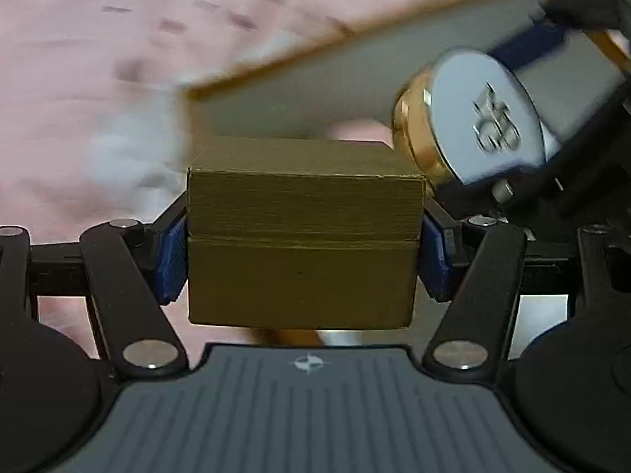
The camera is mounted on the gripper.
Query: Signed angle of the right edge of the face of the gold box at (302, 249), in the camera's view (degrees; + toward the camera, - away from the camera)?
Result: -1
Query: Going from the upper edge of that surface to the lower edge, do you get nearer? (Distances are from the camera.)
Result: No
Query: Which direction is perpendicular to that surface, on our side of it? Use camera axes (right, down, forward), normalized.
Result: (0.04, 0.39, -0.92)
